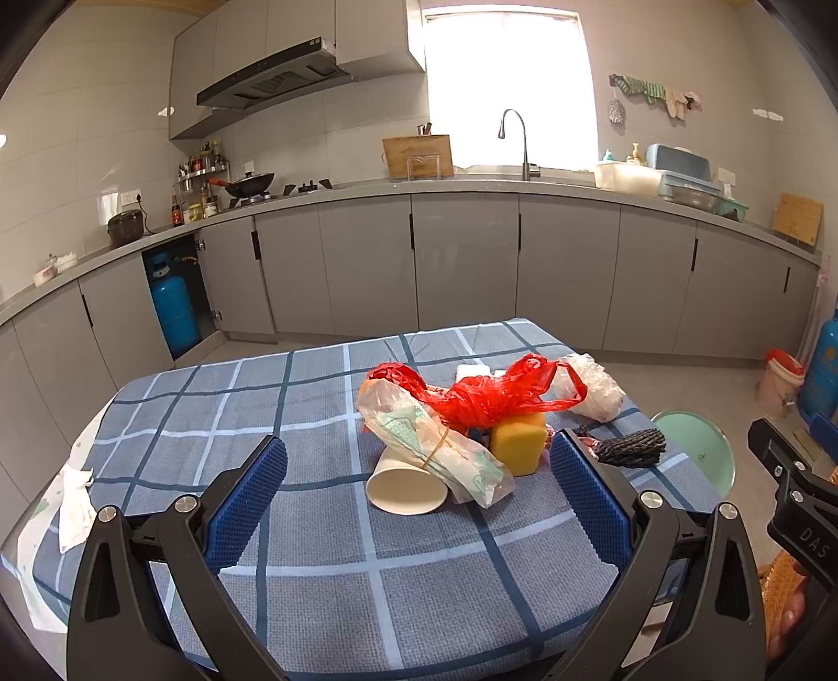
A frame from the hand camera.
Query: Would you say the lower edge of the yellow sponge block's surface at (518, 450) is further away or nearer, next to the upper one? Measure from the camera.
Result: further away
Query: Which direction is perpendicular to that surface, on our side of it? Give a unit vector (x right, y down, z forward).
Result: x=0.04, y=0.38, z=-0.92
